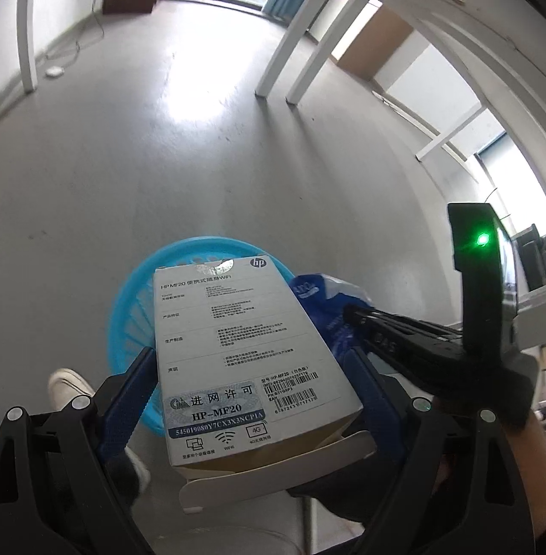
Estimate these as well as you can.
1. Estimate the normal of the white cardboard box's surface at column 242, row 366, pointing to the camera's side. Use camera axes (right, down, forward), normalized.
[0.11, -0.79, -0.61]
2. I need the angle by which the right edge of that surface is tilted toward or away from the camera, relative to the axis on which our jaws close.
Away from the camera by 2°.
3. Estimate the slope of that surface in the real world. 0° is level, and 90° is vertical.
35°.
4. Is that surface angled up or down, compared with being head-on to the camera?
Up.
